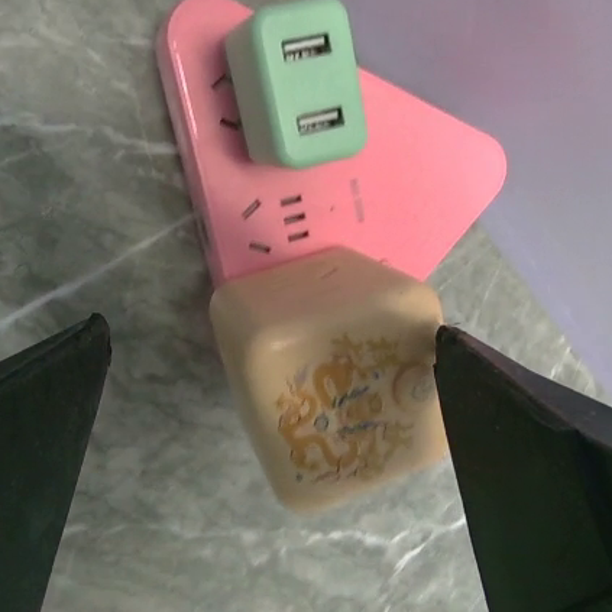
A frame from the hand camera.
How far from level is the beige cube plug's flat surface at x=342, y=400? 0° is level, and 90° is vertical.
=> 13 degrees
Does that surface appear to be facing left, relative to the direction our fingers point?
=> no
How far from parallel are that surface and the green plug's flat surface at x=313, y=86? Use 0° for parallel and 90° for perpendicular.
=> 7 degrees
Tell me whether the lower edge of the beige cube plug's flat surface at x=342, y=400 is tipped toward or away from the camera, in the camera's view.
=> away
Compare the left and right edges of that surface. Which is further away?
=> right
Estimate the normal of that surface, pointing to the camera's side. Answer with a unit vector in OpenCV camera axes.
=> [0.28, 0.18, -0.94]
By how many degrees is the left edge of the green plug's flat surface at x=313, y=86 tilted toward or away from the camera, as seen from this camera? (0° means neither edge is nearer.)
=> 18 degrees toward
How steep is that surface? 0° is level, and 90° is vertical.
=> 12 degrees
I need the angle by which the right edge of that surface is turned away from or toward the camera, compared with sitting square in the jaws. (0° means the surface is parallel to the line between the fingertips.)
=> 17 degrees away
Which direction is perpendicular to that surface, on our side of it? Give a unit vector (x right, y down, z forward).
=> [0.30, 0.29, -0.91]
